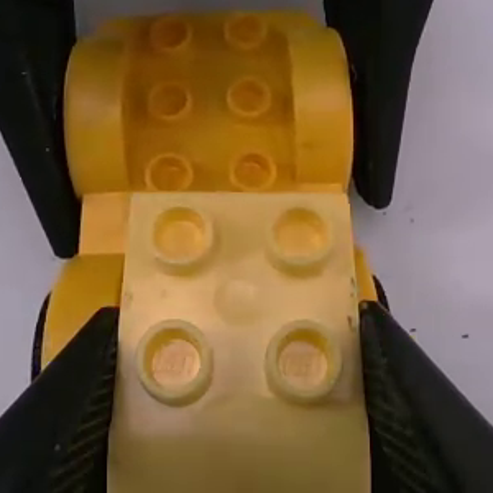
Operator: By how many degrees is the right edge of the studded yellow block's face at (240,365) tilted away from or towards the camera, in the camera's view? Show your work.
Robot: Normal (right, down, forward): x=-0.01, y=-0.27, z=-0.96
Result: Towards by 1 deg.
